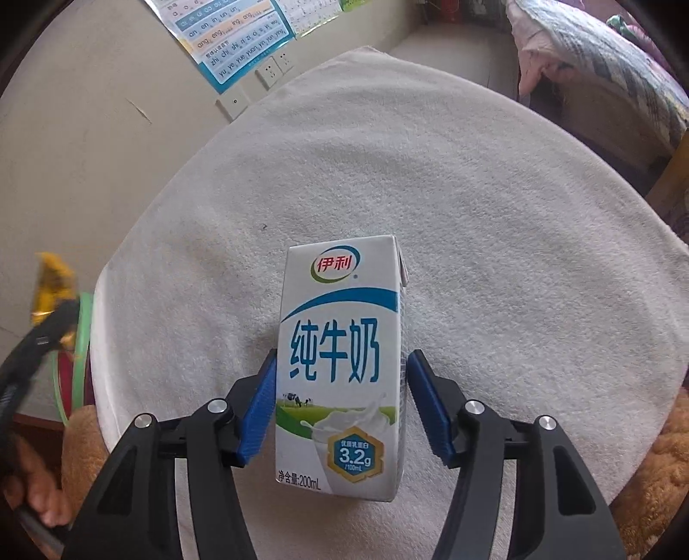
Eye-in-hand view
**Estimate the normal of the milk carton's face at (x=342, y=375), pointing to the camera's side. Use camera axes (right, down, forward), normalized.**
[-0.30, -0.36, -0.88]

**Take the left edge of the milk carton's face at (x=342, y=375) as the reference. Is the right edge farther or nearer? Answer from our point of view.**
nearer

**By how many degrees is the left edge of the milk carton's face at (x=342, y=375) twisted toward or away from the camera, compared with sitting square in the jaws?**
away from the camera by 18 degrees

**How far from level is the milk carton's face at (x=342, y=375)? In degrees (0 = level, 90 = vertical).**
1 degree

